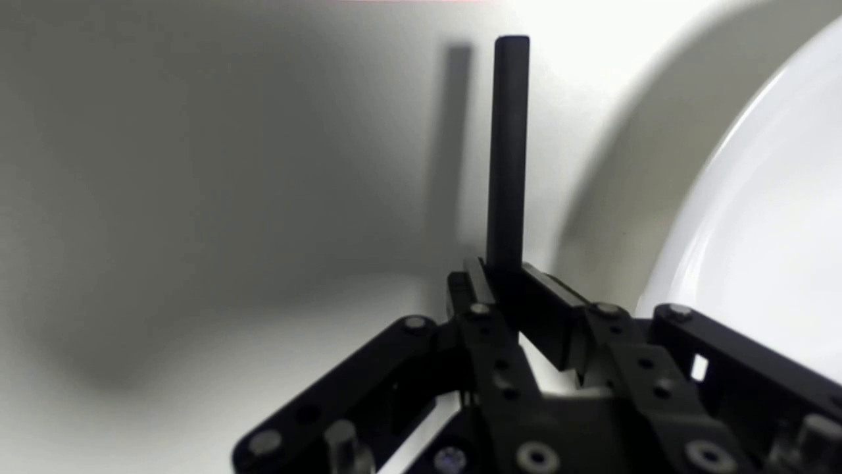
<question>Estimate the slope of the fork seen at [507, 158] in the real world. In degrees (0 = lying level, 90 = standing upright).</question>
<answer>5 degrees</answer>
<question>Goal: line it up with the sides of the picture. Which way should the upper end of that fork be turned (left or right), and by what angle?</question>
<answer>turn it left by 2 degrees</answer>
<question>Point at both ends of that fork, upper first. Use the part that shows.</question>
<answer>[512, 35] and [503, 270]</answer>
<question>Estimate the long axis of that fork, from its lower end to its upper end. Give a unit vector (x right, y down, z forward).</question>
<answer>[-0.02, -0.96, -0.27]</answer>
